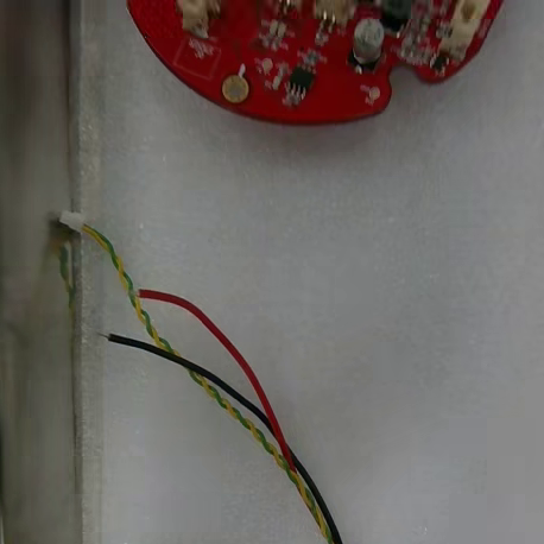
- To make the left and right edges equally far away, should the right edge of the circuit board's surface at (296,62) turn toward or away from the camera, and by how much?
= Turn it 4 degrees away from the camera.
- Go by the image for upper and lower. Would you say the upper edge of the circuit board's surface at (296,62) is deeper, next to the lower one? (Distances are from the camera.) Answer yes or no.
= Yes.
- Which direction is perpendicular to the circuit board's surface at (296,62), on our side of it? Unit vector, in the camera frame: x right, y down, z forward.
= [-0.10, -0.13, -0.99]
